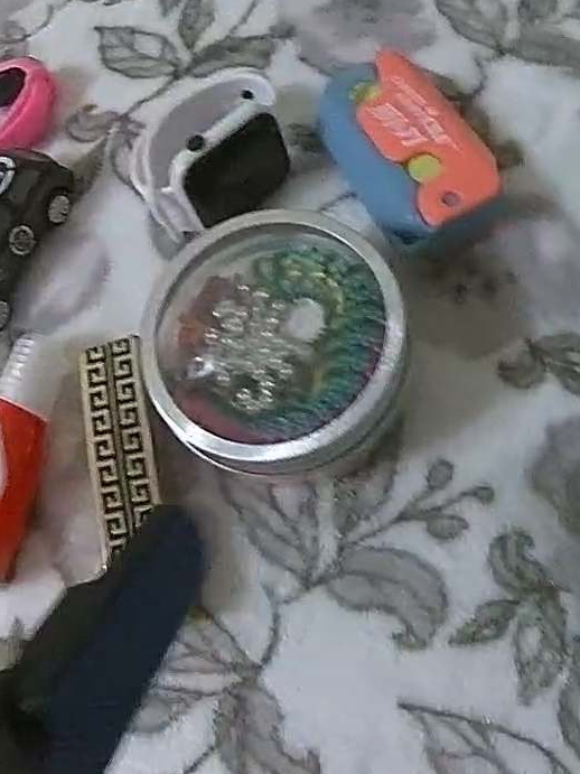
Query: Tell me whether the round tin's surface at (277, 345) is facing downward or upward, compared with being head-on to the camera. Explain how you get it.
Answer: Normal (right, down, forward): x=-0.23, y=-0.29, z=-0.93
Result: Upward
